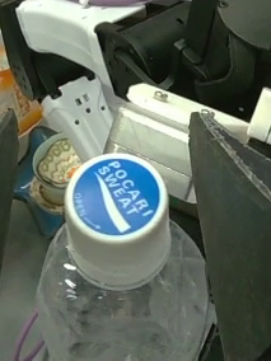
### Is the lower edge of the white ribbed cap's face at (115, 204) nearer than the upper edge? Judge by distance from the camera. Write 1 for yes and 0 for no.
1

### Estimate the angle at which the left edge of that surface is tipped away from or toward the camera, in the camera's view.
Away by 2 degrees

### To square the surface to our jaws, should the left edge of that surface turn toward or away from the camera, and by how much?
Turn it toward the camera by 2 degrees

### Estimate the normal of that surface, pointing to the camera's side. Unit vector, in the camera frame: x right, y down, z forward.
[0.00, -0.51, -0.86]

